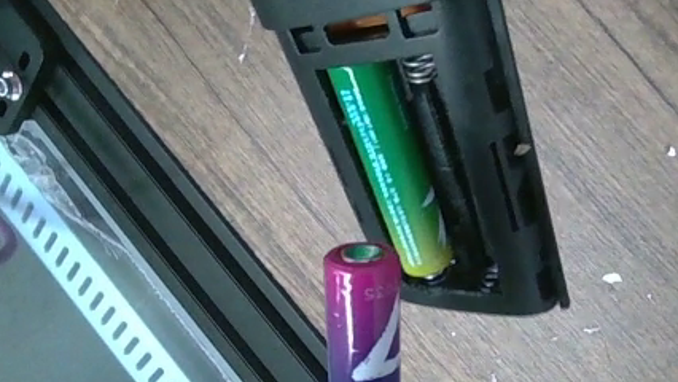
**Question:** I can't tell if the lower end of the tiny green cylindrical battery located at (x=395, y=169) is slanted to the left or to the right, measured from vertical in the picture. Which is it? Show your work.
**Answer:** Ends: lower (x=433, y=276); upper (x=357, y=59)
Result: To the right.

